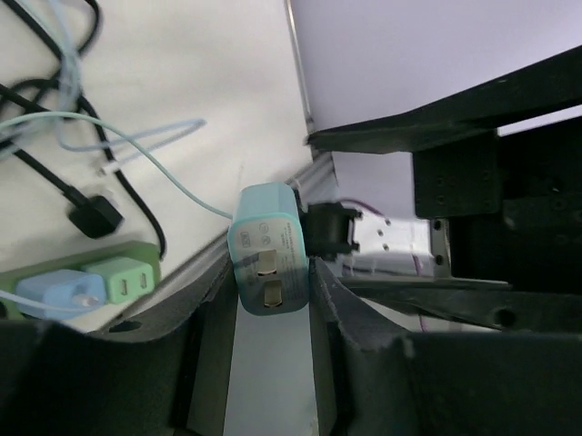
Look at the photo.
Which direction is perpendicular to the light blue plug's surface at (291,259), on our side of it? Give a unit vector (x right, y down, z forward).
(0.02, 0.39, -0.92)
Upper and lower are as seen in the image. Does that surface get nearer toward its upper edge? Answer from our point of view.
Yes.
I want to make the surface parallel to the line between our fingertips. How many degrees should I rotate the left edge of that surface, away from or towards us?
Turn it 1° away from us.
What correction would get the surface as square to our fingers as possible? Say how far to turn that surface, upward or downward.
Turn it 27° down.
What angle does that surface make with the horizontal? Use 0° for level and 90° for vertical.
62°.
